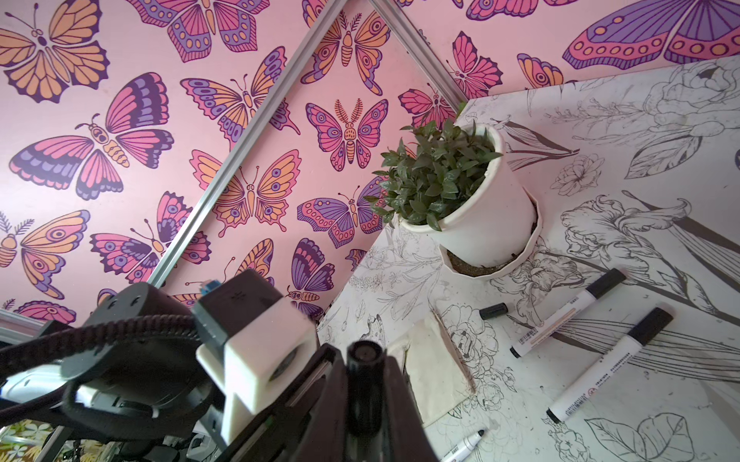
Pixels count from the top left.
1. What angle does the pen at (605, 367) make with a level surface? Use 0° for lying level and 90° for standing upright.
1°
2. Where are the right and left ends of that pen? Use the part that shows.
(666, 311) and (550, 419)
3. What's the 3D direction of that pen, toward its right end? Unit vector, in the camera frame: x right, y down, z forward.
[0.62, -0.77, -0.18]
